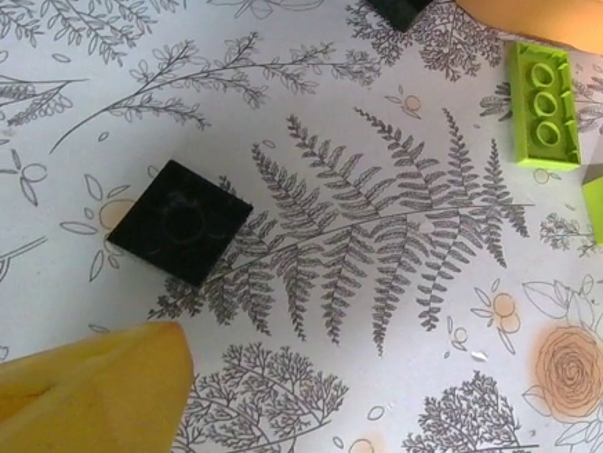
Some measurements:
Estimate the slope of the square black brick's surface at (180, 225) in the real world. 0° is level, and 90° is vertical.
0°
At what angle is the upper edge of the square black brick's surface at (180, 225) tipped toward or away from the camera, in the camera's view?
11° away from the camera
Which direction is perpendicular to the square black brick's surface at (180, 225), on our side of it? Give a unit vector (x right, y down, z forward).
x=0.15, y=-0.19, z=-0.97
